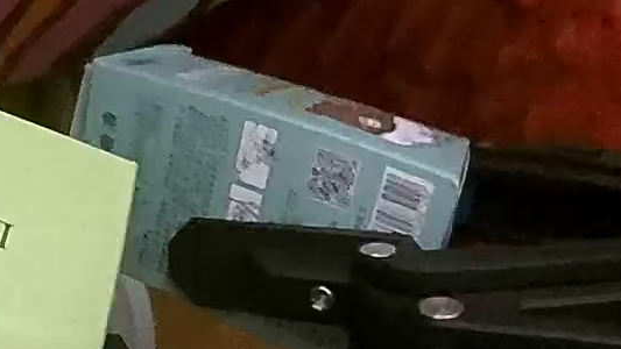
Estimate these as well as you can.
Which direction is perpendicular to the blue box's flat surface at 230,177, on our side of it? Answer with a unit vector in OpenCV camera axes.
x=-0.17, y=0.31, z=-0.94

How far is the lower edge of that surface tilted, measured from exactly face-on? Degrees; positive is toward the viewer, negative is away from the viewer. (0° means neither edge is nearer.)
-19

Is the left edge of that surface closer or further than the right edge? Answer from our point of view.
Further.

